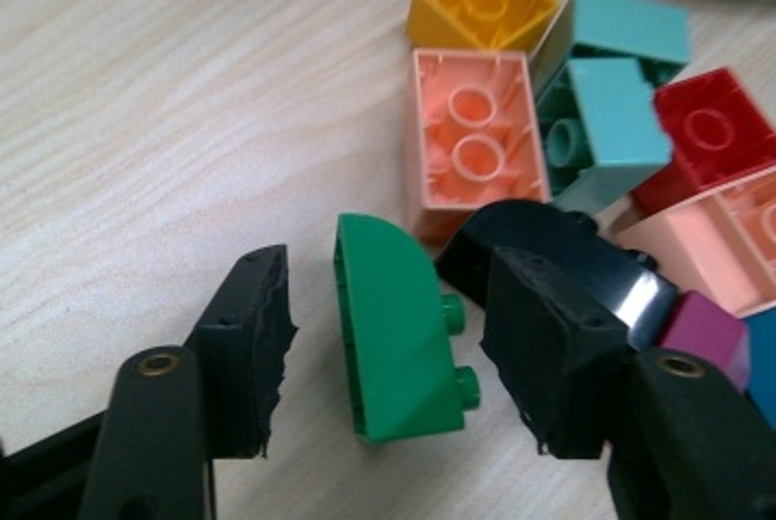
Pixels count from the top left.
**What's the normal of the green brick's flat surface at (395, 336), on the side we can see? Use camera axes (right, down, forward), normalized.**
(0.11, -0.37, -0.92)

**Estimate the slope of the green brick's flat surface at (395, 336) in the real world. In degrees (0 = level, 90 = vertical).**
4 deg

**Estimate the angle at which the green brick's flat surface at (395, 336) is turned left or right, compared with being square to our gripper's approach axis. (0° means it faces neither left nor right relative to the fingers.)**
right by 3 deg

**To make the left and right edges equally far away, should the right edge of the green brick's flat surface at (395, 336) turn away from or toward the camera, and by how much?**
turn it toward the camera by 8 deg

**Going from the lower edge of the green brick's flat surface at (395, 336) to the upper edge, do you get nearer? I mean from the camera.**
no

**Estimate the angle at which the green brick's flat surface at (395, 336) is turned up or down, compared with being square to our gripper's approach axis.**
up by 39 deg

